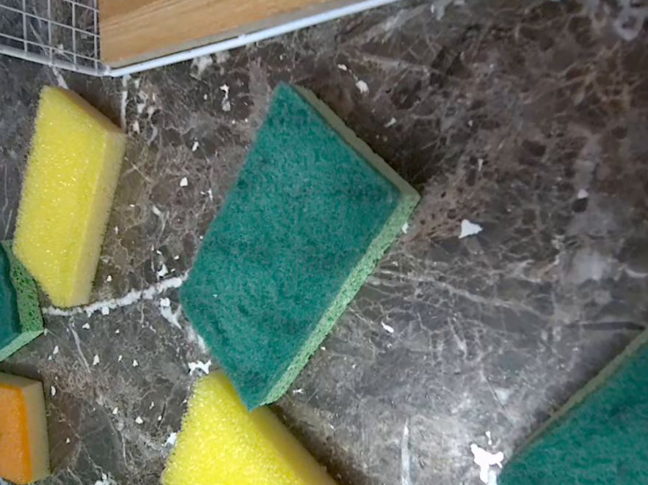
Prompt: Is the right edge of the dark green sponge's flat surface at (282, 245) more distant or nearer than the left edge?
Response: Nearer.

